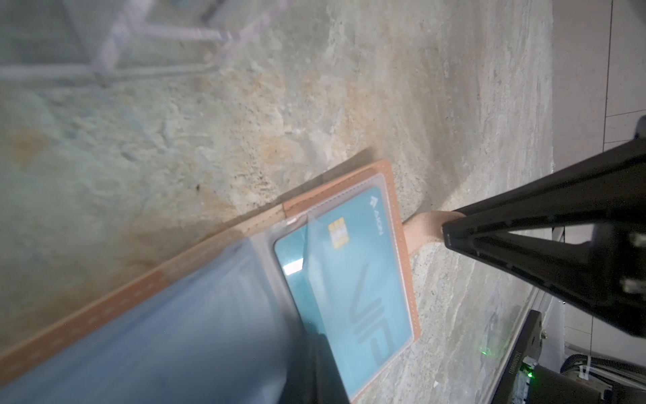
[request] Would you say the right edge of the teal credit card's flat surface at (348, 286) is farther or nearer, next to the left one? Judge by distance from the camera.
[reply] Farther.
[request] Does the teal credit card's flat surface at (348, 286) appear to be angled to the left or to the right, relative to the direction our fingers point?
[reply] To the right.
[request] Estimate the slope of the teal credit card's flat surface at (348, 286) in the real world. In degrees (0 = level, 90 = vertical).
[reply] 3 degrees.
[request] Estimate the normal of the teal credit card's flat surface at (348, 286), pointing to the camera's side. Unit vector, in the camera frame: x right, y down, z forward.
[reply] (0.57, 0.06, -0.82)
